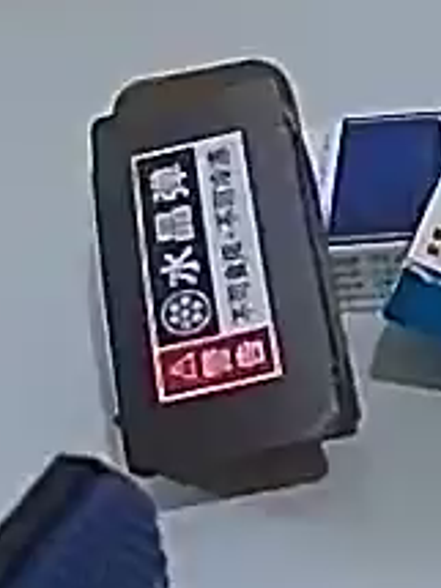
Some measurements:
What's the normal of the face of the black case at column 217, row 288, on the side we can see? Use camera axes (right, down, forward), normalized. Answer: (-0.23, -0.54, -0.81)
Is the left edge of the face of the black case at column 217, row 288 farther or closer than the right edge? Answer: Farther.
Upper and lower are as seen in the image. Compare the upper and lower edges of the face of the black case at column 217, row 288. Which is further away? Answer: Upper.
